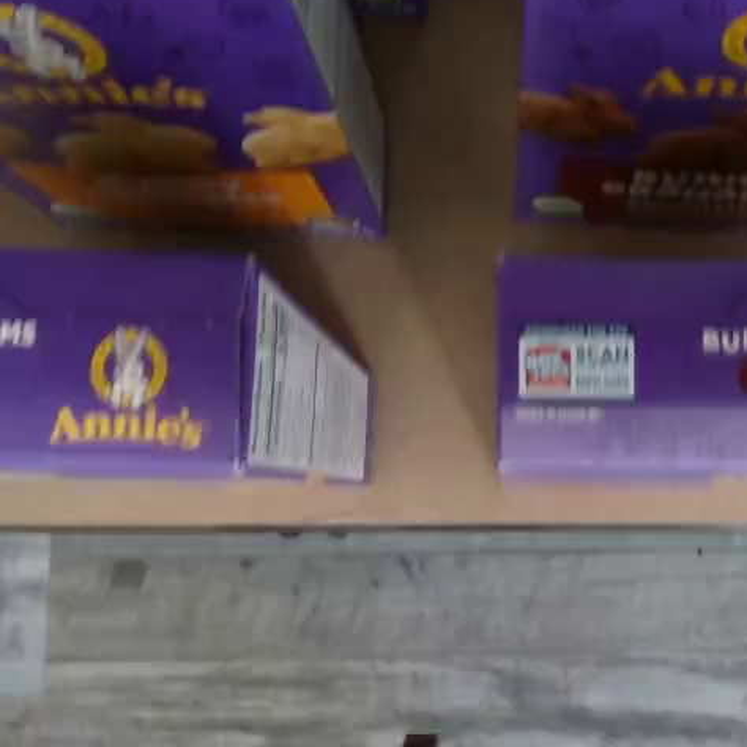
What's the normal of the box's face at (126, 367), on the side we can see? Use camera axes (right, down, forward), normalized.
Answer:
(-0.12, -0.15, -0.98)
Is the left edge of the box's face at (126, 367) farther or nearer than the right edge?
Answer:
Farther
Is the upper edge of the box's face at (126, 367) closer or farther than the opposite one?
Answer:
Farther
